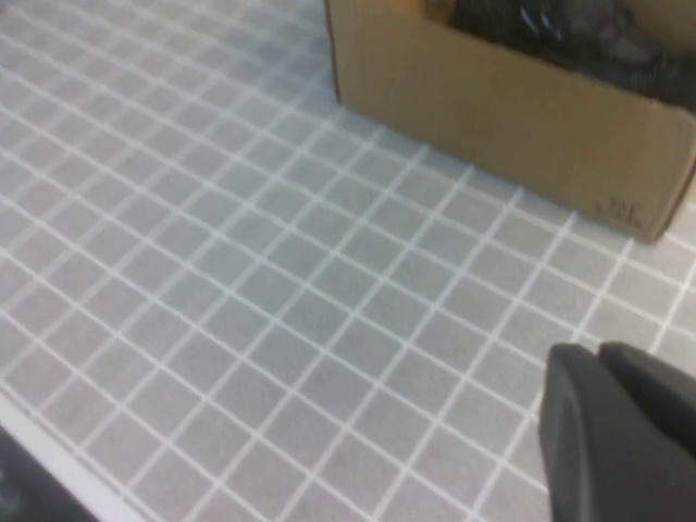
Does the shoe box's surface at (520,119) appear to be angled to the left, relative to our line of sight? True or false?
true
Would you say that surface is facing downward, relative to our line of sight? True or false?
true
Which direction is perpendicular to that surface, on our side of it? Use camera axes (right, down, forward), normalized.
x=-0.60, y=0.67, z=-0.43
